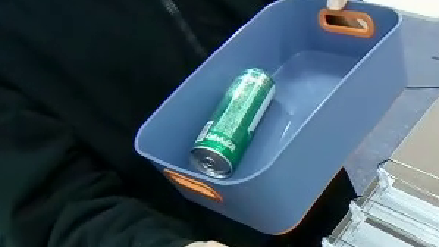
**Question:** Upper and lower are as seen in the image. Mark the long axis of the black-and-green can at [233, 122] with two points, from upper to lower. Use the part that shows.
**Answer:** [264, 72] and [204, 174]

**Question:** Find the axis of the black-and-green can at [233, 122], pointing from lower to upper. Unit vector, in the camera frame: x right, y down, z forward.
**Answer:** (0.43, -0.74, 0.51)

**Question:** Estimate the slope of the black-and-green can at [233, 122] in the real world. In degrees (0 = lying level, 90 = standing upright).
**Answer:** 1 degree.

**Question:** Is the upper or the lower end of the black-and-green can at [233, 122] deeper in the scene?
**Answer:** Upper.

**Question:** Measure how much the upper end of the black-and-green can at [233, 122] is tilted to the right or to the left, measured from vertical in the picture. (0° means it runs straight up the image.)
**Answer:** Right by 31 degrees.

